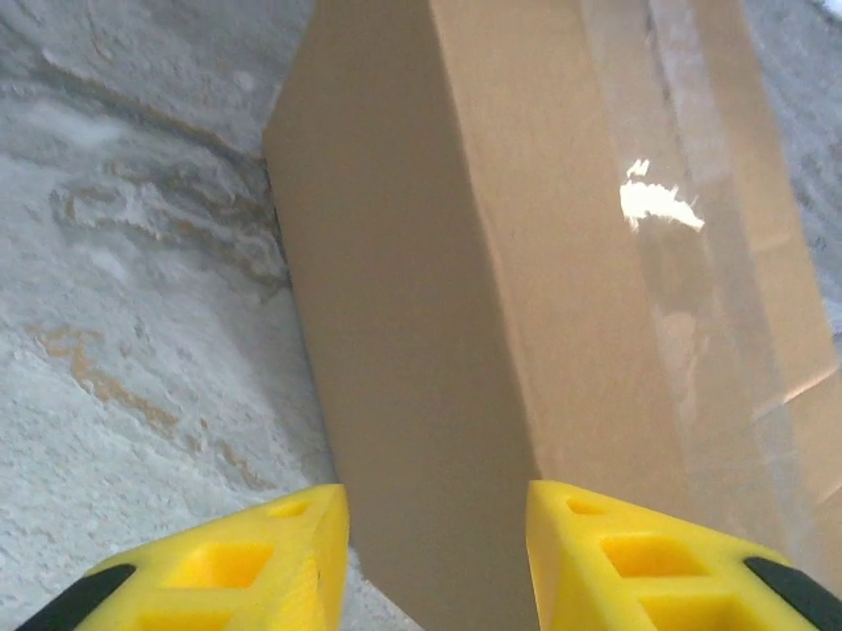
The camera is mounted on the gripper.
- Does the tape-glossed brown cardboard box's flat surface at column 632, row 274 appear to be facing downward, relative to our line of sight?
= no
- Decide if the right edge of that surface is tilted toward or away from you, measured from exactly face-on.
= away from me
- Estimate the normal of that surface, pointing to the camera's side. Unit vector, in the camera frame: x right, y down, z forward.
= (0.36, -0.12, -0.92)
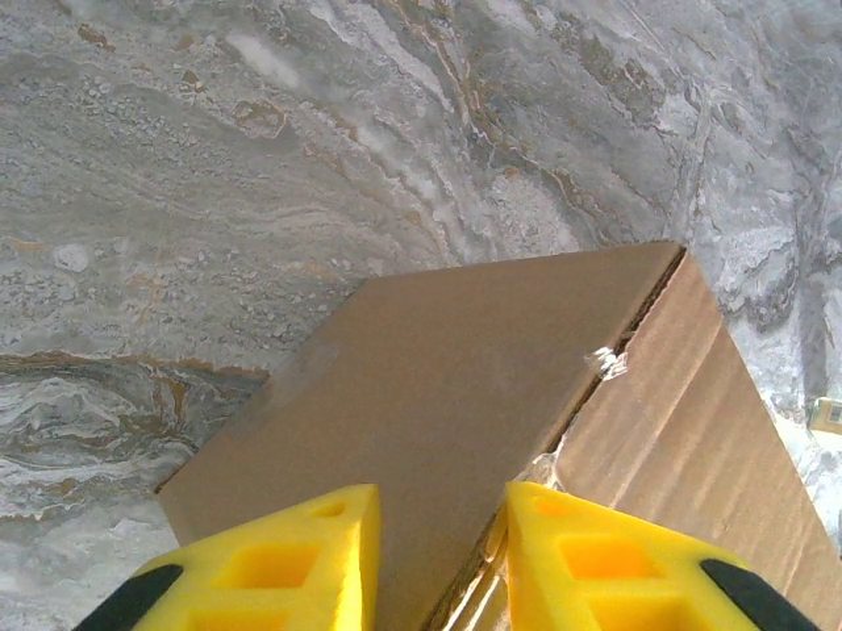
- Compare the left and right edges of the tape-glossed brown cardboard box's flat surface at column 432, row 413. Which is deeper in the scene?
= the left edge
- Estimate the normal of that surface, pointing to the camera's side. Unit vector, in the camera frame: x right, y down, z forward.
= (-0.57, -0.74, -0.36)
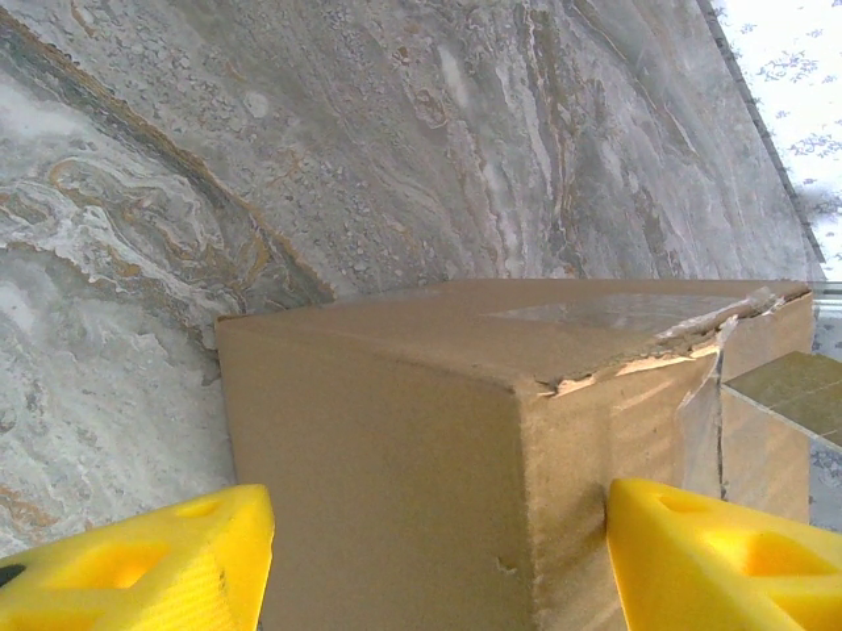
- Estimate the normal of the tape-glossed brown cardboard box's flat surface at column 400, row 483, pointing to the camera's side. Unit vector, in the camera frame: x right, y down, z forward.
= (-0.77, 0.17, -0.62)
